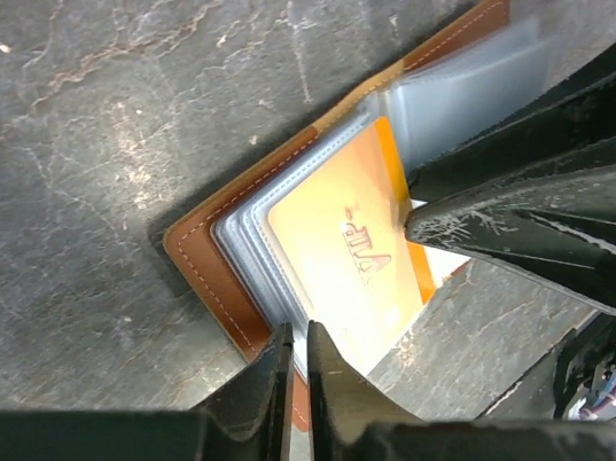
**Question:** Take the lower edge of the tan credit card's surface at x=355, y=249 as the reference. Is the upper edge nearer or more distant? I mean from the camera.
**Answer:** nearer

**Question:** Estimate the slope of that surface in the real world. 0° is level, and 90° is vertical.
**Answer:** 2 degrees

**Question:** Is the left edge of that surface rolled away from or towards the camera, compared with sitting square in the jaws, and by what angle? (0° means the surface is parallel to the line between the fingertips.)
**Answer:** 36 degrees towards

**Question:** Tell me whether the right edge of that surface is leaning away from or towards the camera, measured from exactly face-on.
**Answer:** away

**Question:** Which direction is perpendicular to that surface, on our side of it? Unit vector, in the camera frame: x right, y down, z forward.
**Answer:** [0.59, 0.23, -0.77]

